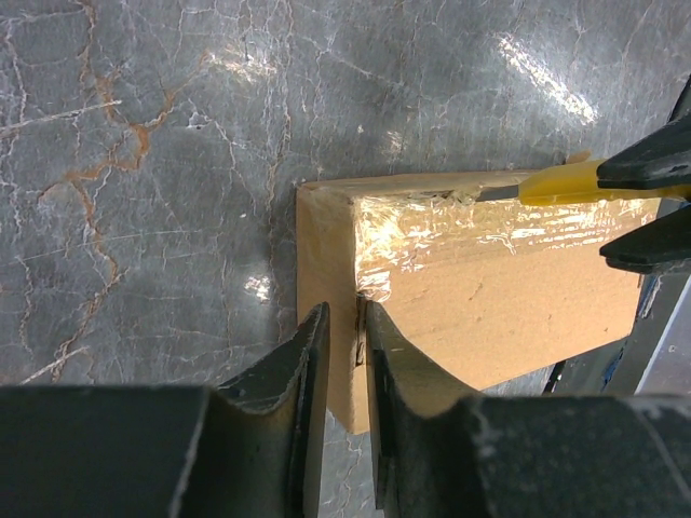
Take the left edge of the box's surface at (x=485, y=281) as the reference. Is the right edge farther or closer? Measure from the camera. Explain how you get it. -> Normal (right, down, forward): x=0.45, y=0.29, z=-0.84
Result: Farther.
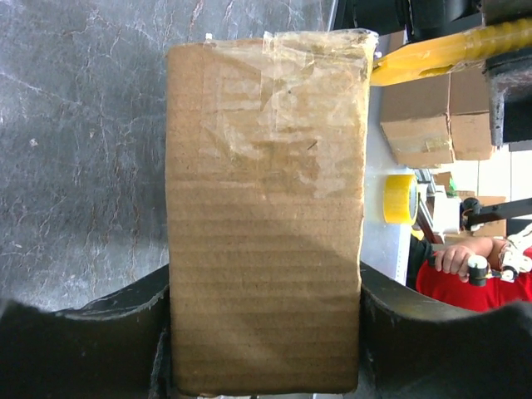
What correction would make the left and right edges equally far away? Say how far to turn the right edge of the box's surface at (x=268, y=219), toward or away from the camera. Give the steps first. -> Normal (right, down, forward): x=-0.01, y=0.07, z=-1.00
Result: 0 deg.
